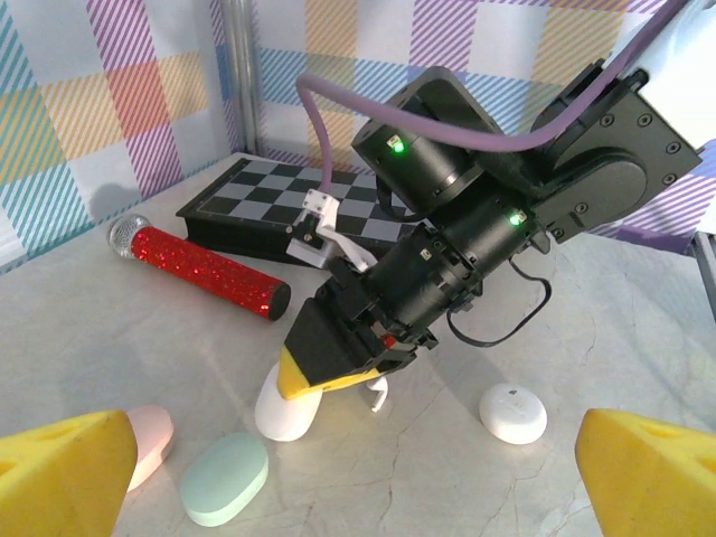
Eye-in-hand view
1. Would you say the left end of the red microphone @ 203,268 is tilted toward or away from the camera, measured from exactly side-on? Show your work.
Ends: left 110,226; right 287,306
Axis, right to left (right, down, forward): [-0.88, -0.33, 0.34]
Result: Away
